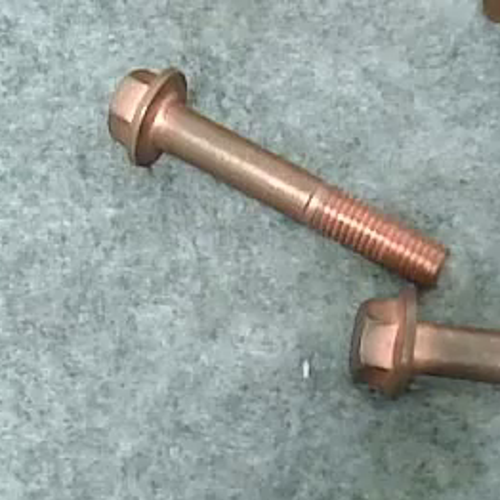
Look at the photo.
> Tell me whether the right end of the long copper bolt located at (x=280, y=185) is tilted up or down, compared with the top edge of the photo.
Down.
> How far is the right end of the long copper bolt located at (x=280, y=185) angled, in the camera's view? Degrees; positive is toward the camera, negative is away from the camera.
13
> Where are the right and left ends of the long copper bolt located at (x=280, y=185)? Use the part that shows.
(x=439, y=273) and (x=115, y=92)
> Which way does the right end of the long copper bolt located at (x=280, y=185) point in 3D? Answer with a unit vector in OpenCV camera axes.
x=0.85, y=0.47, z=-0.22
